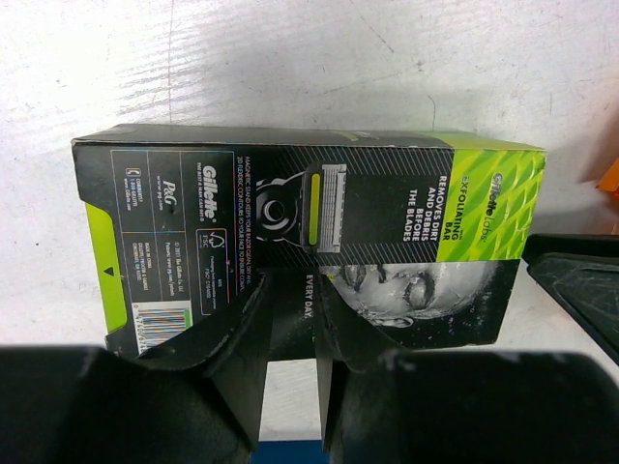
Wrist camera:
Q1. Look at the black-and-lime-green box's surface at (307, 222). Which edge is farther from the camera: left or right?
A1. The right edge.

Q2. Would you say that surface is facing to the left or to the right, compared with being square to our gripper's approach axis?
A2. To the right.

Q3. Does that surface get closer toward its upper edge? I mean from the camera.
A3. Yes.

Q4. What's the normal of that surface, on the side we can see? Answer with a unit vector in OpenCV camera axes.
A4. [0.18, 0.34, -0.92]

